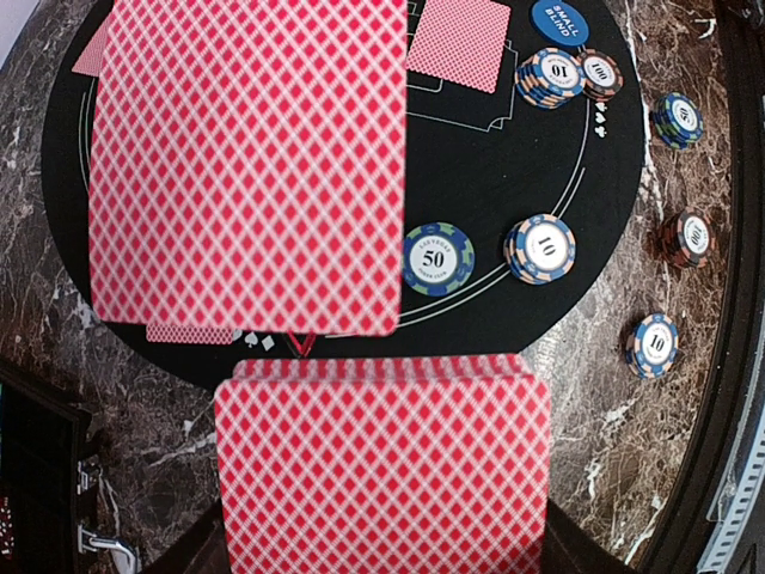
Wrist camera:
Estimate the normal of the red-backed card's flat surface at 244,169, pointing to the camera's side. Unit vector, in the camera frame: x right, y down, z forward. x=0.04, y=0.13, z=-0.99
